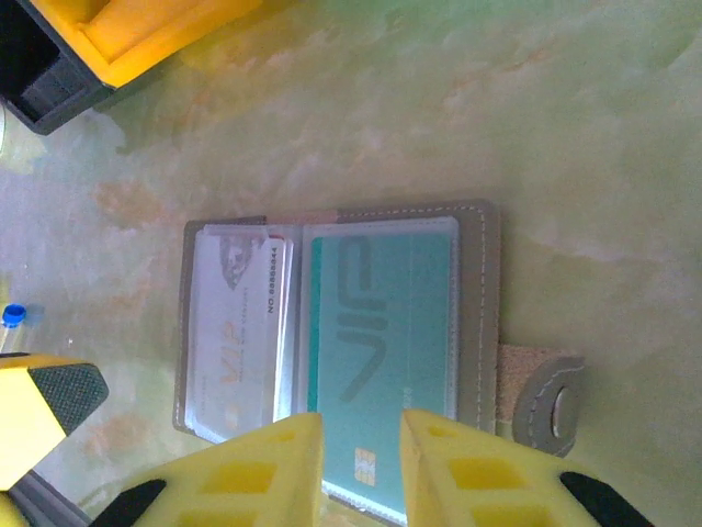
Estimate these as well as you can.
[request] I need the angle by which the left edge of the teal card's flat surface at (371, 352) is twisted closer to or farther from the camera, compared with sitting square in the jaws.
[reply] 35 degrees farther from the camera
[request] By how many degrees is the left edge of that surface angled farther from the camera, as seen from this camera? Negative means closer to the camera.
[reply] 34
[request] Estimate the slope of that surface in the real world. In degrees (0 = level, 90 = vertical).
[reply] 2 degrees
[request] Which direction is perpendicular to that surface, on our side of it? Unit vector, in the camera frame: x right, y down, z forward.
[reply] x=-0.60, y=-0.03, z=-0.80
